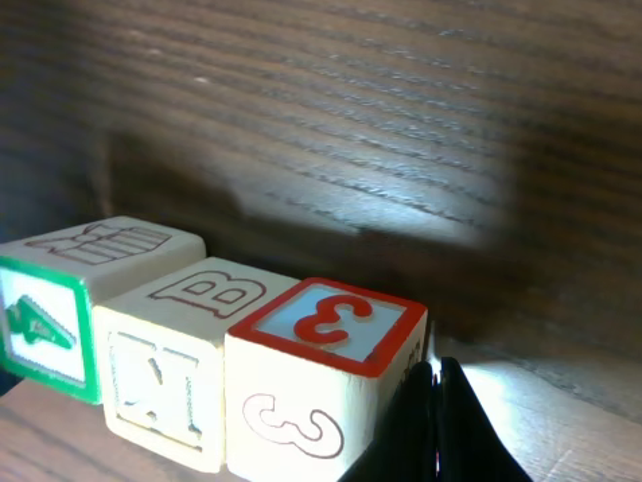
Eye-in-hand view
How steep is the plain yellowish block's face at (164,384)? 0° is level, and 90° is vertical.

5 degrees

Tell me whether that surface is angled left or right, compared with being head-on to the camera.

left

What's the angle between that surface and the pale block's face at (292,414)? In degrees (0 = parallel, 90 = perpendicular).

2 degrees

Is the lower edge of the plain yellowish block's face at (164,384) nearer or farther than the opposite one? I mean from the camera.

farther

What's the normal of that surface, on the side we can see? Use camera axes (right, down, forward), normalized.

x=-0.52, y=0.21, z=-0.82

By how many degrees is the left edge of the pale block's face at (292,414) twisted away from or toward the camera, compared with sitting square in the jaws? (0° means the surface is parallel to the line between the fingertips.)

16 degrees away

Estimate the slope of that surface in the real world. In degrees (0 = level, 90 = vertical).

3 degrees

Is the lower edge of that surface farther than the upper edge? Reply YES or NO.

YES

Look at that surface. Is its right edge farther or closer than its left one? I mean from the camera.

closer

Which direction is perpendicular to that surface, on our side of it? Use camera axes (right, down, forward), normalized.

x=-0.50, y=0.21, z=-0.84

